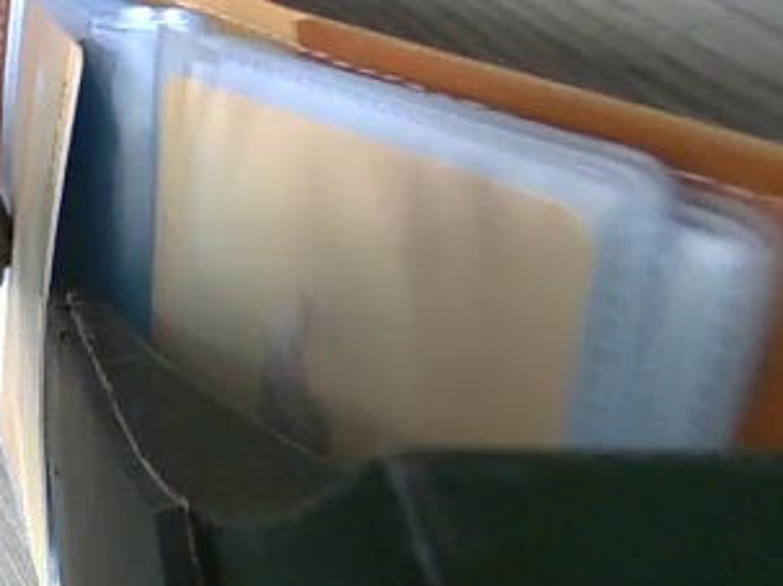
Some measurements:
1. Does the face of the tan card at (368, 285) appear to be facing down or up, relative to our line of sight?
down
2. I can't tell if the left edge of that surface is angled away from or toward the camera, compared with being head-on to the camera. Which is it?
away from the camera
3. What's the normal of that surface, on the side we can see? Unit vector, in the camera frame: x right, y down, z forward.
(-0.59, 0.23, -0.78)
